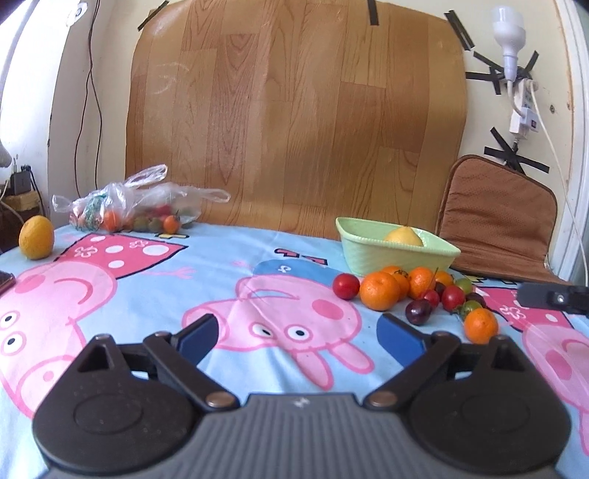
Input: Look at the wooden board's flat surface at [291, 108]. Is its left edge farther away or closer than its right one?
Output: Farther away
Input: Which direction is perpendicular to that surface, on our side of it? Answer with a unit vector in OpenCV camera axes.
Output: x=-0.13, y=0.32, z=-0.94
